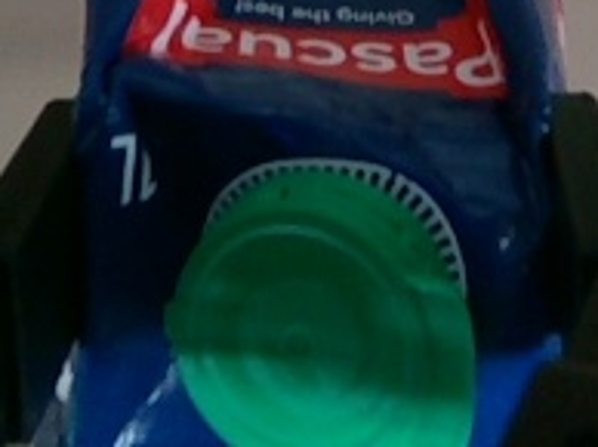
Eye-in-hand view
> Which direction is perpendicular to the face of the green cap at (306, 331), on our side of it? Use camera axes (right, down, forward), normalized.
[-0.13, 0.20, -0.97]
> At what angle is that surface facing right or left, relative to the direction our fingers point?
3 degrees left.
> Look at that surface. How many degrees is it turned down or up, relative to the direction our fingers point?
19 degrees up.
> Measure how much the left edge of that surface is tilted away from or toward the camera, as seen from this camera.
7 degrees away.
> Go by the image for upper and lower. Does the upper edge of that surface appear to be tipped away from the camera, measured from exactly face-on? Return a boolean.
False
